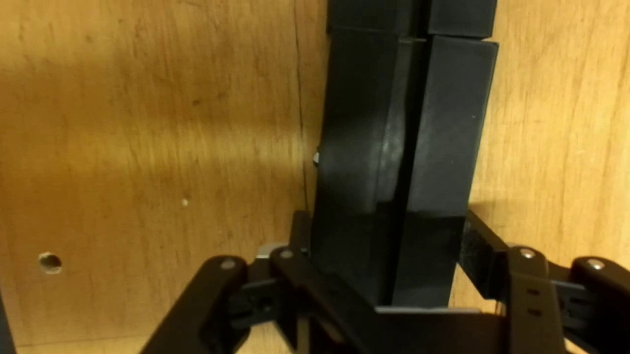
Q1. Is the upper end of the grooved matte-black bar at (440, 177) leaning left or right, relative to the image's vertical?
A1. Right

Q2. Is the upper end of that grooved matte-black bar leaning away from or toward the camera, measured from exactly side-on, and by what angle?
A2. 12 degrees toward

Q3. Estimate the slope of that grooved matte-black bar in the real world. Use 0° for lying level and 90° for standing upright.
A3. 1 degree

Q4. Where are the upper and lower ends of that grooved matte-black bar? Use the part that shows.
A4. (464, 37) and (418, 311)

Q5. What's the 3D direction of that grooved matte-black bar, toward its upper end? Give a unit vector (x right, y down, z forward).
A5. (0.08, -0.97, -0.22)

